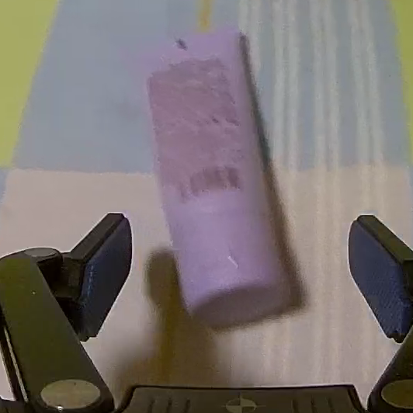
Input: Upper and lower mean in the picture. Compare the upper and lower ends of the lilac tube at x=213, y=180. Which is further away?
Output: the upper end
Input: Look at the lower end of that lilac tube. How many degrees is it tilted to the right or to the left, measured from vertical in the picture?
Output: 10 degrees to the right
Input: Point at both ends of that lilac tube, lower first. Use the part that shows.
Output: x=239, y=323 and x=189, y=35
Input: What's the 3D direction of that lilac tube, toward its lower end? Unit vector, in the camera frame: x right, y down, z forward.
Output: (0.12, 0.79, -0.60)
